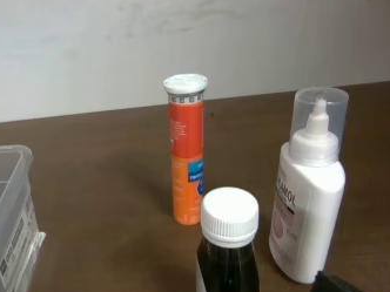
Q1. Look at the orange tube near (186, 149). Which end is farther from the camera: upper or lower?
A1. Lower.

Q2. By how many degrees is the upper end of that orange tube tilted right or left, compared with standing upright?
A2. 0 degrees.

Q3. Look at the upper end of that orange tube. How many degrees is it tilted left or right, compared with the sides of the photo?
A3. 1 degree left.

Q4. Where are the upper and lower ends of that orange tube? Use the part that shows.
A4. (184, 74) and (188, 224)

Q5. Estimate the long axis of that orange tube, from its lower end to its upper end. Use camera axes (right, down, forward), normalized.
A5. x=-0.01, y=-0.85, z=-0.53

